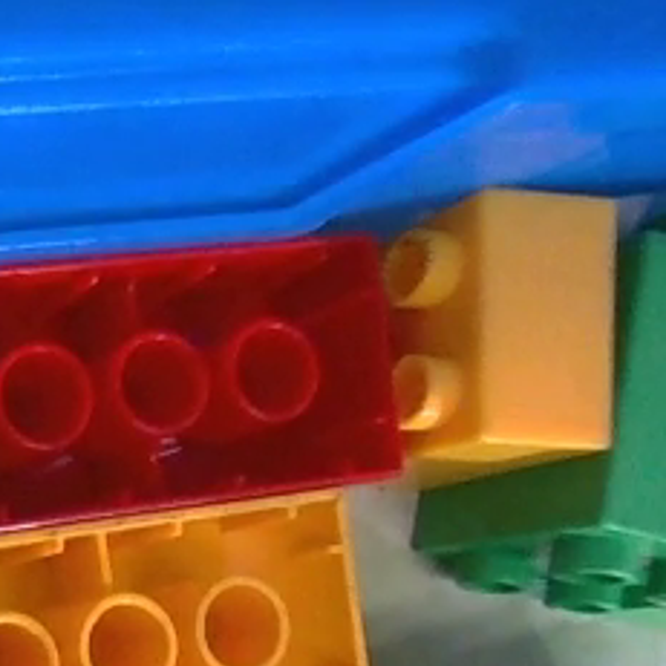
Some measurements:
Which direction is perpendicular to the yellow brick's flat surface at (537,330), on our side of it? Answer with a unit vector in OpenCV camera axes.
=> (0.59, -0.25, -0.77)
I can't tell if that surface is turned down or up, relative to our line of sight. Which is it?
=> Up
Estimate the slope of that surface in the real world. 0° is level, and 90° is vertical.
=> 1°
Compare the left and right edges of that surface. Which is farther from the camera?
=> Right
